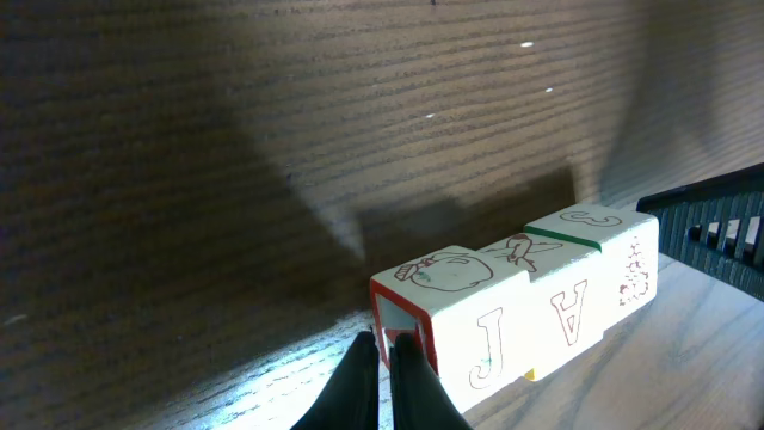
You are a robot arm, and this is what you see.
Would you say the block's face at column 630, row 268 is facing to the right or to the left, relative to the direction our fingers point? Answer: to the right
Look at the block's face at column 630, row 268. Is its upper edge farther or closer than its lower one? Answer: closer
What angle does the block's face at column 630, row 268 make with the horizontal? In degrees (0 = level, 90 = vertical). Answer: 1°
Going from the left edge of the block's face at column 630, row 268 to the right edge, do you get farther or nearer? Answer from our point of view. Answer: farther
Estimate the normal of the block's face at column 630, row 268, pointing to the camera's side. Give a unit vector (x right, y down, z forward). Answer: x=0.48, y=0.13, z=-0.87
